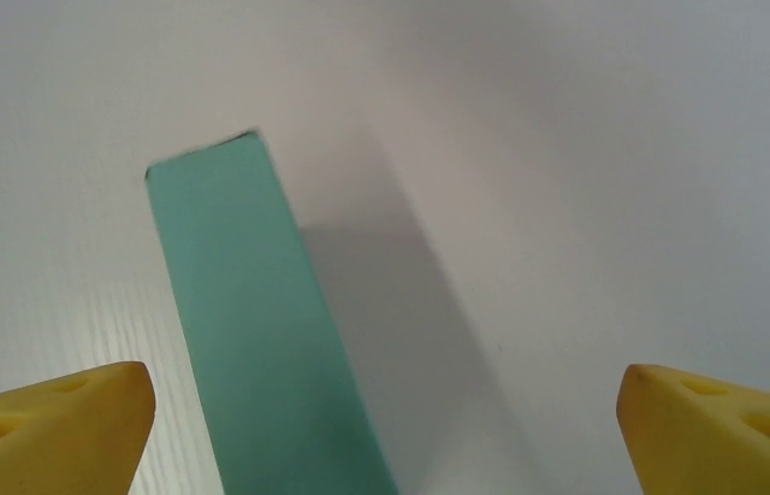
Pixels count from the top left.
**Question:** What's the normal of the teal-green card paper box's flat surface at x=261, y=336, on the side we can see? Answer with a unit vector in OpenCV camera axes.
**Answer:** [0.01, -0.33, -0.94]

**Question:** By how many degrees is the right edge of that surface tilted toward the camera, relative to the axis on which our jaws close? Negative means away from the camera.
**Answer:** -1

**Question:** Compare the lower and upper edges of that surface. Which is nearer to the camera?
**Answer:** Lower.

